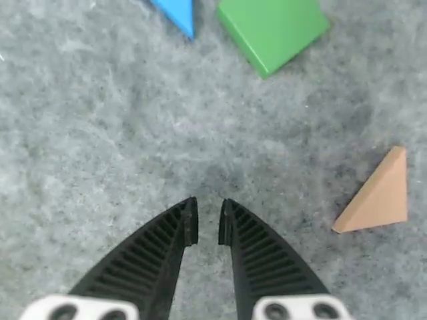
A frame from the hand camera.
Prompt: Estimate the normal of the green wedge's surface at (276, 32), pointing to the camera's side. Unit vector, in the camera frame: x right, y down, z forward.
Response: [0.09, 0.08, -0.99]

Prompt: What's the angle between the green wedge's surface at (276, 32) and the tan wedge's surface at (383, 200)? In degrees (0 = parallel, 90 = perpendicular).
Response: 2°

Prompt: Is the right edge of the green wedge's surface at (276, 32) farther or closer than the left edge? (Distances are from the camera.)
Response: farther

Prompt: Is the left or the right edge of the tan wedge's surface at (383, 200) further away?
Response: right

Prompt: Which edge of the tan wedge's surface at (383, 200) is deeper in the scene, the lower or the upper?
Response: lower

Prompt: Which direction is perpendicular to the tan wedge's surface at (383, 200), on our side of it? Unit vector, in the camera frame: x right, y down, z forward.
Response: [0.10, 0.11, -0.99]

